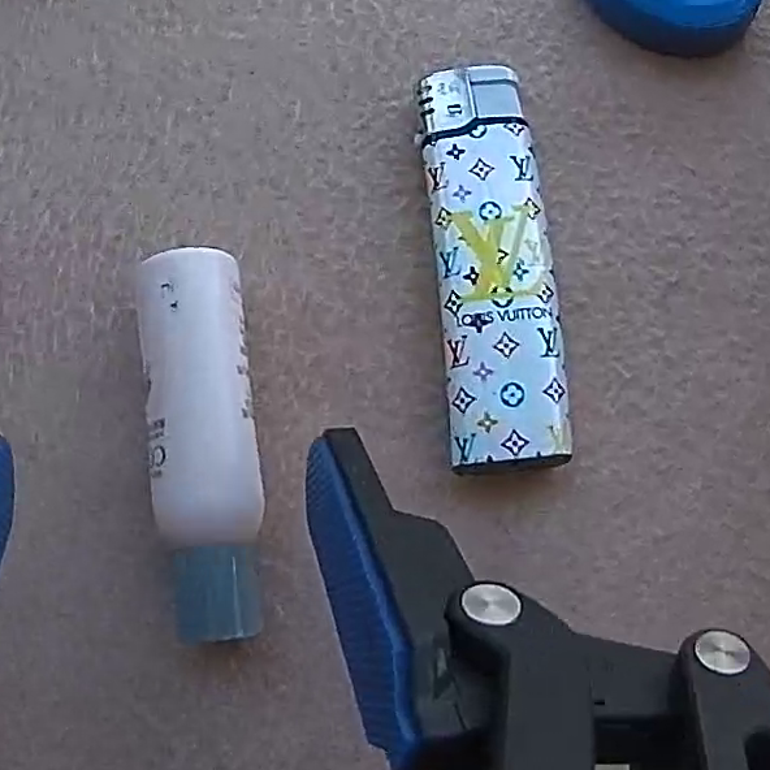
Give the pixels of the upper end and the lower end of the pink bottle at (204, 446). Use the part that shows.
(185, 247) and (221, 643)
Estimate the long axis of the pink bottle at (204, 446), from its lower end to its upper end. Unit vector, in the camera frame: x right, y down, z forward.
x=-0.14, y=-0.98, z=0.10
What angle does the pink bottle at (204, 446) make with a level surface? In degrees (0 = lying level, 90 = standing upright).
6°
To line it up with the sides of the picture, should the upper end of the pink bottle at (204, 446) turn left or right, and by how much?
turn it right by 5°
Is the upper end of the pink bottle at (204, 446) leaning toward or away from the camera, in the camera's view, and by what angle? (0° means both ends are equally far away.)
away by 3°
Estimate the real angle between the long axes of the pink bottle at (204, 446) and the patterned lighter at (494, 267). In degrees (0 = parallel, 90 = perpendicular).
8°
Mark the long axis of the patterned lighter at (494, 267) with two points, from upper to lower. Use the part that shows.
(463, 65) and (510, 471)
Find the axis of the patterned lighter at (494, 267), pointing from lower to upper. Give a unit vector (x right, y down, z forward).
x=-0.05, y=-0.98, z=0.21
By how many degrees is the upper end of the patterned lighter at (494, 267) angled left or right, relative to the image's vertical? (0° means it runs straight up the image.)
left by 7°
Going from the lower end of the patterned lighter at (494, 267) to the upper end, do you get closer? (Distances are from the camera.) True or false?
false
